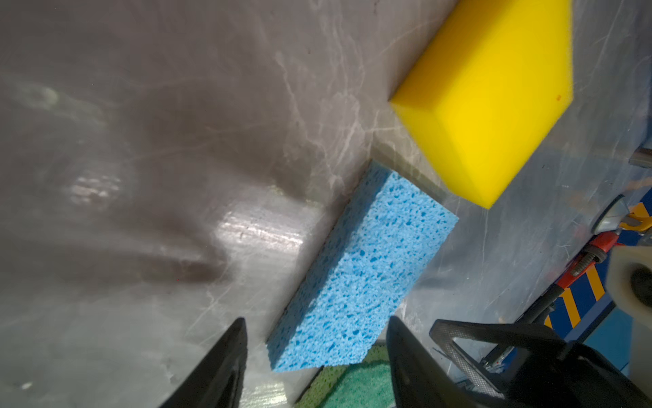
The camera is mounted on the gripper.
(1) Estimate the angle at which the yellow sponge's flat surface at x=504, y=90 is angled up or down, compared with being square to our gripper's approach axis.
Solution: 2° down
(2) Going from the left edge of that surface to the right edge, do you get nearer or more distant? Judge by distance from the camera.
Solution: more distant
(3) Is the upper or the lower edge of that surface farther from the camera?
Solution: lower
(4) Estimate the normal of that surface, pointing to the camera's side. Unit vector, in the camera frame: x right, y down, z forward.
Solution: x=0.45, y=0.45, z=-0.77
